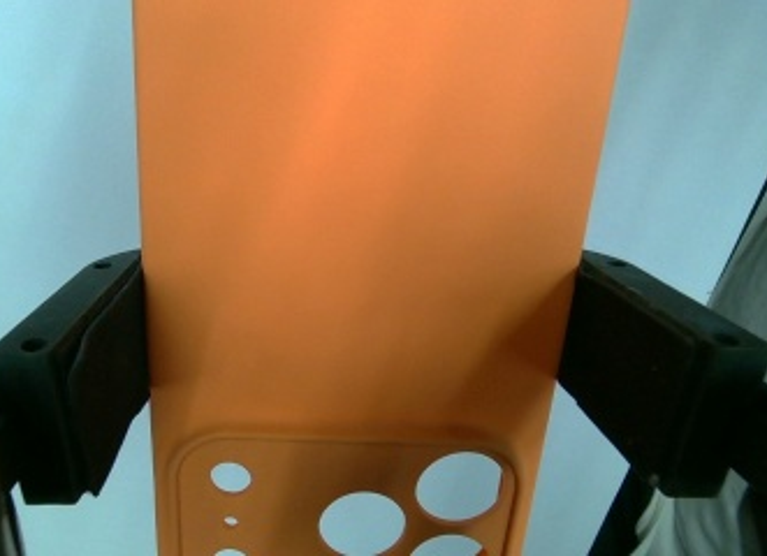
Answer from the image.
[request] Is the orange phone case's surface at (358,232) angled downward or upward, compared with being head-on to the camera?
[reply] down
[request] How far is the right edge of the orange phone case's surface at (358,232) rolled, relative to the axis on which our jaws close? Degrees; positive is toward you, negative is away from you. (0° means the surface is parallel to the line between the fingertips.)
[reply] -3
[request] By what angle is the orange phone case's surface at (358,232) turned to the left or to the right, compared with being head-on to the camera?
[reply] 7° right
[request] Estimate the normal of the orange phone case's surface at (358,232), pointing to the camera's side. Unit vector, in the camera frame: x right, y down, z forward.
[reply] x=0.16, y=0.28, z=-0.95
